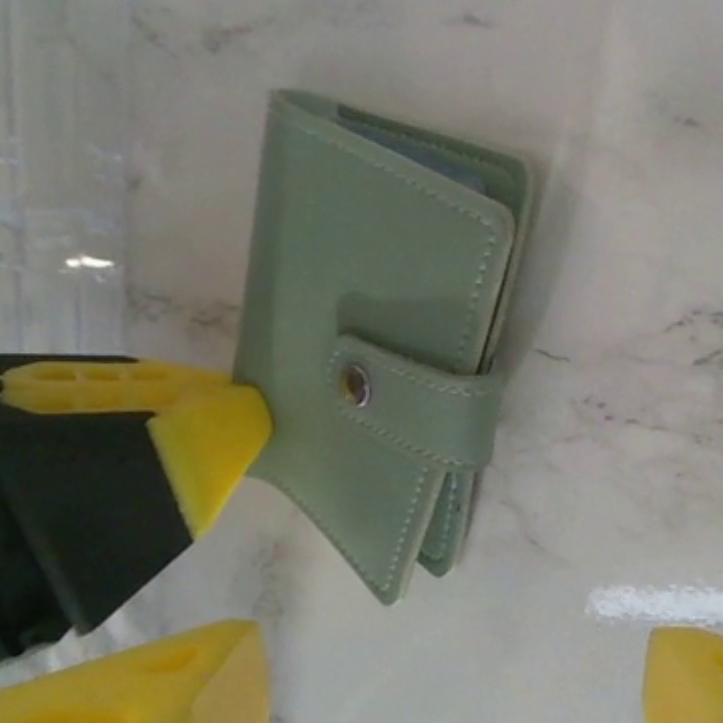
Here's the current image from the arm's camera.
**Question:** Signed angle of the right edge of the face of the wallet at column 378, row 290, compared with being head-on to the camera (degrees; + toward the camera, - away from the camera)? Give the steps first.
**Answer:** Normal (right, down, forward): x=-0.73, y=0.21, z=-0.65
Result: 47

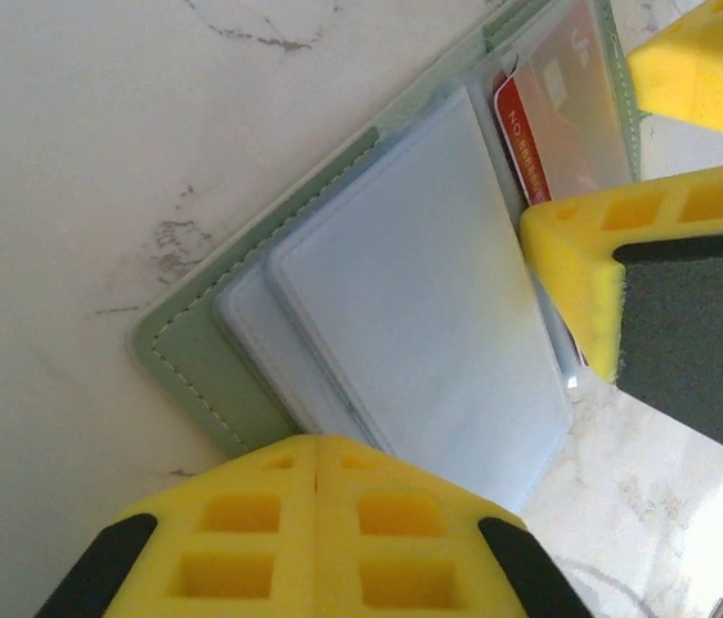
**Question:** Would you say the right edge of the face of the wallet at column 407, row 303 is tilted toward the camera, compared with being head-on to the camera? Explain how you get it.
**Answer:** Normal (right, down, forward): x=0.65, y=0.10, z=-0.76
Result: No.

